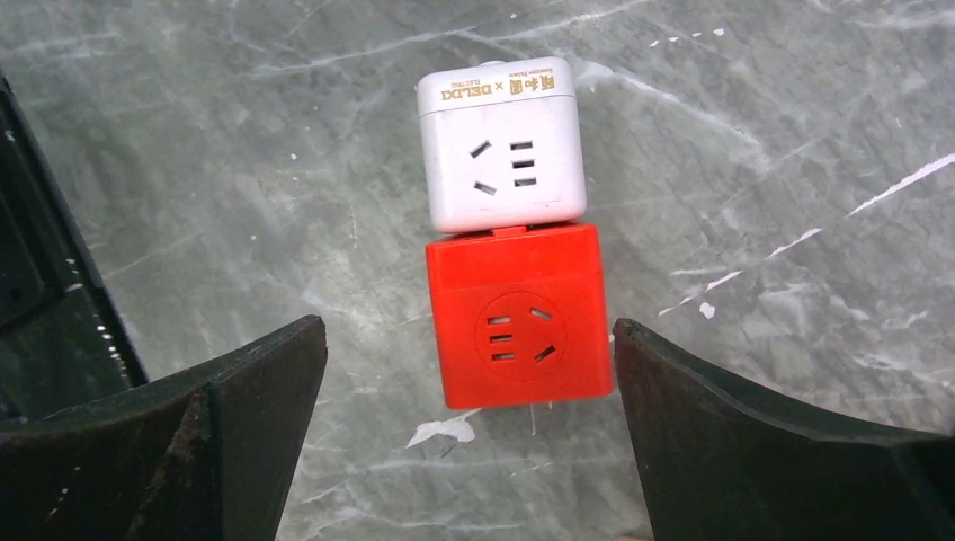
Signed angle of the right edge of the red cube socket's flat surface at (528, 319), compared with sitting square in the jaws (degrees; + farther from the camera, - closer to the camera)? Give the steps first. Normal (right, down, forward): (-0.10, 0.11, -0.99)
Line between the fingertips: (1.00, 0.00, -0.02)
Result: -4
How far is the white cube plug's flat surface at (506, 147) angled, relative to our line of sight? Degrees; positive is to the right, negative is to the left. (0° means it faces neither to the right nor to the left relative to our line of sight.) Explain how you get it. Normal (right, down, forward): (-0.06, 0.07, -1.00)
Result: 0
